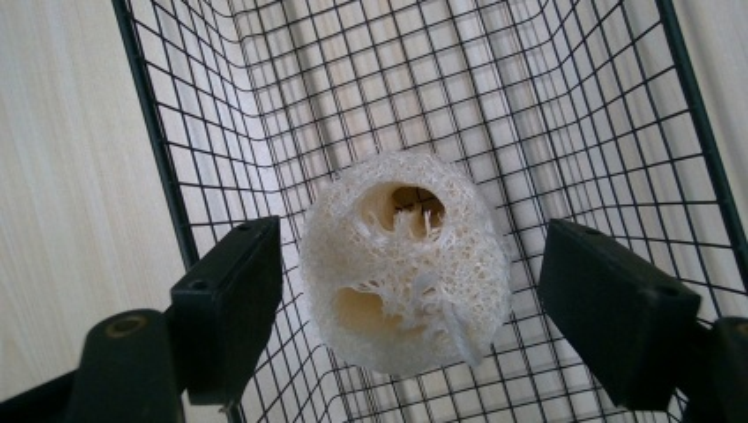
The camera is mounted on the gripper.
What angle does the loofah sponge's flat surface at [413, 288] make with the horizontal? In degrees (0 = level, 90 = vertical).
4°.

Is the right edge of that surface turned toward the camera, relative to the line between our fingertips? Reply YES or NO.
YES

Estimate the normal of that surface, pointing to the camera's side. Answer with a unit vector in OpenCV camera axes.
[-0.17, -0.04, -0.99]

